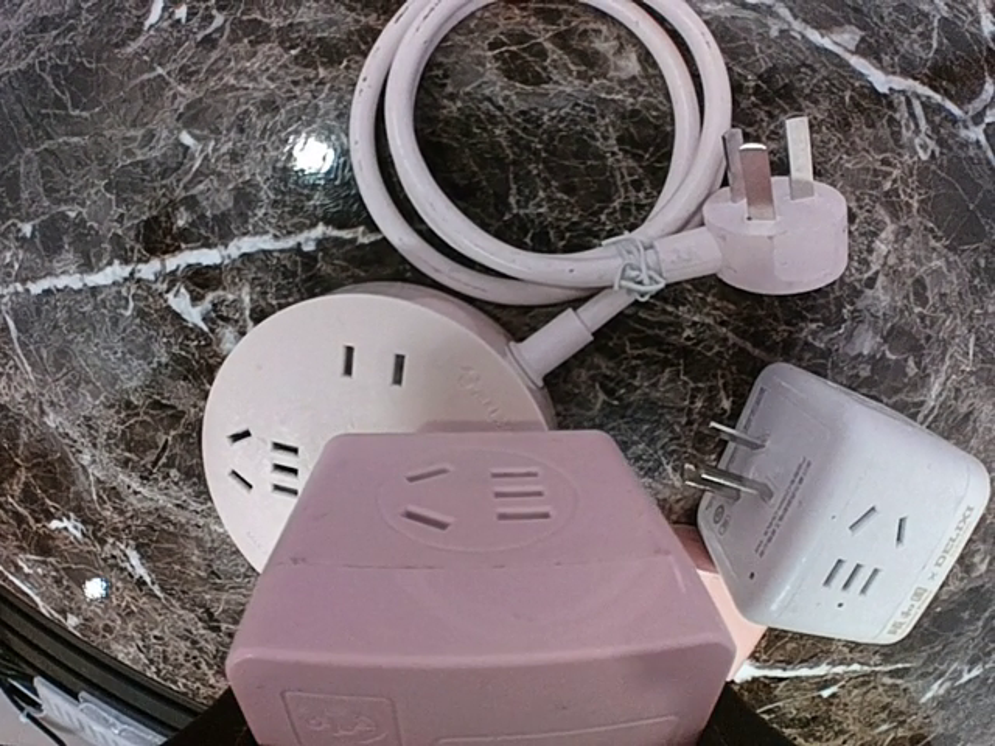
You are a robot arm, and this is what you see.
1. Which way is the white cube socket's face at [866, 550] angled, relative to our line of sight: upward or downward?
Downward
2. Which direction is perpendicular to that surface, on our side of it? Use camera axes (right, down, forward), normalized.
x=-0.09, y=0.22, z=-0.97
